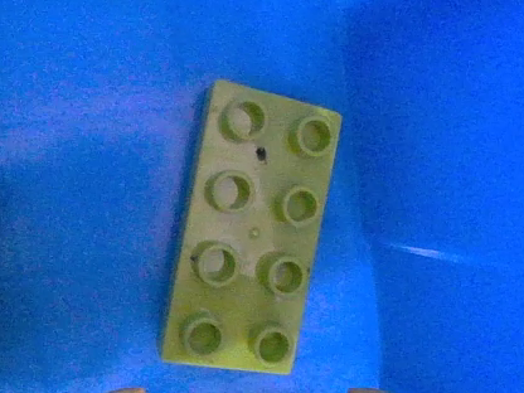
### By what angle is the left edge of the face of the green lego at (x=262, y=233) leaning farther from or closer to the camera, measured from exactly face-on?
19° closer to the camera

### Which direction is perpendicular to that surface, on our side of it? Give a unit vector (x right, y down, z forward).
x=0.33, y=0.02, z=-0.94

